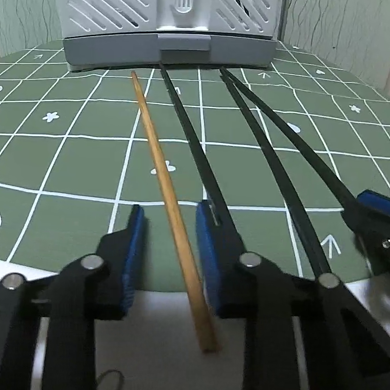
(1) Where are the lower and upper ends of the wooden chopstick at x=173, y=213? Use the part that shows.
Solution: x=213, y=353 and x=134, y=70
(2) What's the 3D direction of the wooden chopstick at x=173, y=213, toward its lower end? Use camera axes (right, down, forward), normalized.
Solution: (0.28, 0.77, -0.57)
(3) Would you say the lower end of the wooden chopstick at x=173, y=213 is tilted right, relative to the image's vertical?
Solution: Yes
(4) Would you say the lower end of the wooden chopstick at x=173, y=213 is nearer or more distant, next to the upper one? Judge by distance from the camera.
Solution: Nearer
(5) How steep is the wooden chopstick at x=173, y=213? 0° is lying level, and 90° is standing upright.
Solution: 1°
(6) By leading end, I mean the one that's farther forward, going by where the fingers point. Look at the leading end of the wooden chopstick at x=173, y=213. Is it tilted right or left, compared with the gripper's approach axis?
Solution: Left
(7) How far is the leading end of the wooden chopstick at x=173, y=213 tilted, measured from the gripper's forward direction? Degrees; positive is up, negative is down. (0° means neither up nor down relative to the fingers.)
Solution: 27
